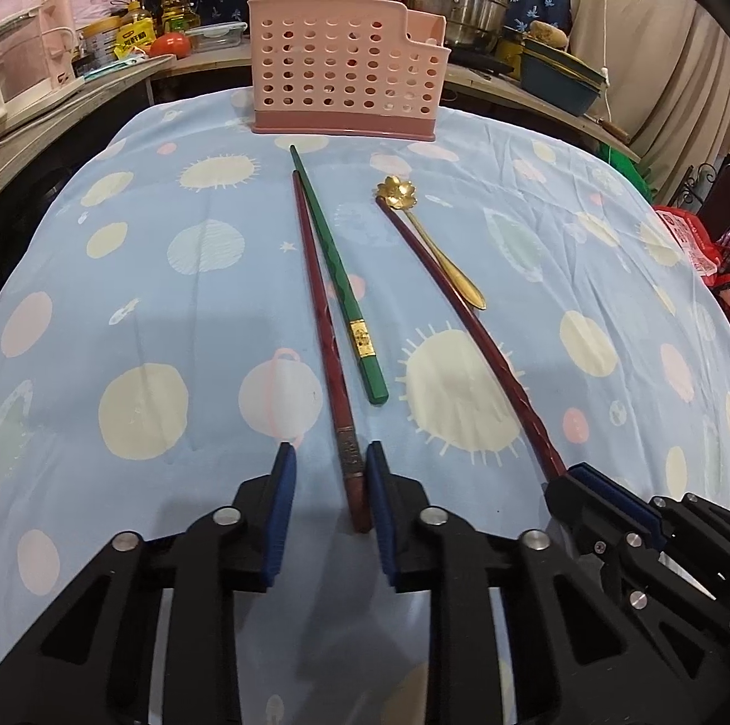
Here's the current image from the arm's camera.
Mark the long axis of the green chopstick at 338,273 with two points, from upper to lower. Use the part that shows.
292,145 and 381,404
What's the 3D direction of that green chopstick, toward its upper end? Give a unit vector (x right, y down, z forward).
[-0.27, -0.84, 0.47]
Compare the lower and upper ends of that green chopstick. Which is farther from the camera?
upper
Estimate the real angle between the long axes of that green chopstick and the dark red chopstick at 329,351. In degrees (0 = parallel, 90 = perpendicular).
3°
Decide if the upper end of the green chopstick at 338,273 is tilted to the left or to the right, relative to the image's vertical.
left
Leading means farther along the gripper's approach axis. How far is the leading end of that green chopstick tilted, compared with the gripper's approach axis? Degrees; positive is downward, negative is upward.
-44
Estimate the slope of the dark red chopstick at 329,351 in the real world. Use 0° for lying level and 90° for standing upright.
1°
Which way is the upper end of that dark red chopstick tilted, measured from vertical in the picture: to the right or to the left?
left
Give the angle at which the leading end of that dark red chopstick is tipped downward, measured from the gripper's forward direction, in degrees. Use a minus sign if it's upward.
-44
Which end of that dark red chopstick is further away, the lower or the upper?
upper
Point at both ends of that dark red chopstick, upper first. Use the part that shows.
294,171 and 364,532
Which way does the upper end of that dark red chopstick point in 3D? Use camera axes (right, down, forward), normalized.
[-0.21, -0.85, 0.48]
